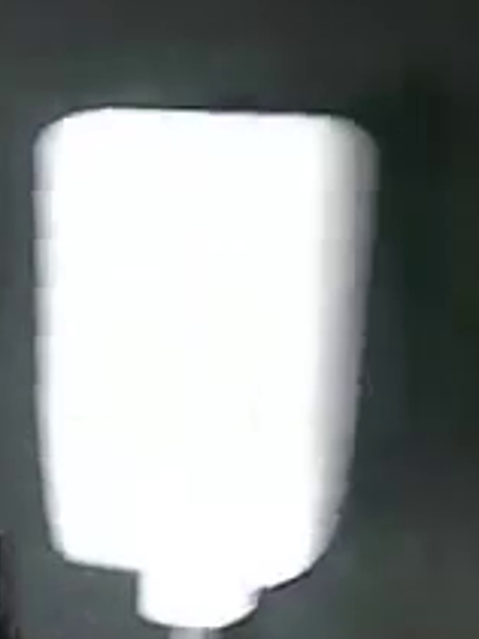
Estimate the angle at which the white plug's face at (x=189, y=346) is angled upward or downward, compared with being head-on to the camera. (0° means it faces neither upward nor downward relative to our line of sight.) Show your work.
Normal (right, down, forward): (-0.19, 0.09, -0.98)
Result: Down by 6°.
